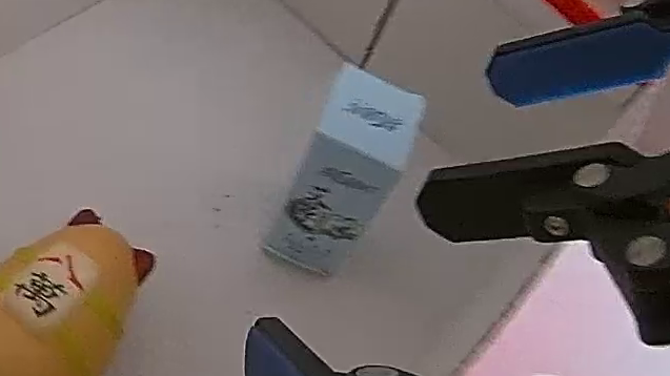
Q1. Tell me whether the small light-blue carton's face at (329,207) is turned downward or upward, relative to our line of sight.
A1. down

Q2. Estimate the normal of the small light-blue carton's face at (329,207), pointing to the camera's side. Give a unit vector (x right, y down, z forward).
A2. (-0.26, 0.71, -0.66)

